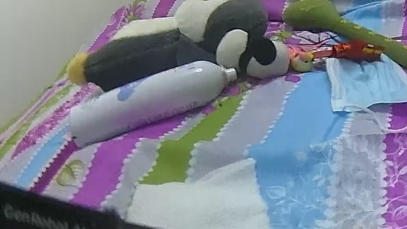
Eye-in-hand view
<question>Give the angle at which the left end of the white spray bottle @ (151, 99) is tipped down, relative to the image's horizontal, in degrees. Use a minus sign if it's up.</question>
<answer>20</answer>
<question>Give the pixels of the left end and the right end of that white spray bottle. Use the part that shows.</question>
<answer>(69, 134) and (236, 72)</answer>
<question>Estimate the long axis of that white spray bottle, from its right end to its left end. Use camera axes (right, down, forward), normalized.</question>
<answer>(-0.96, 0.29, -0.03)</answer>
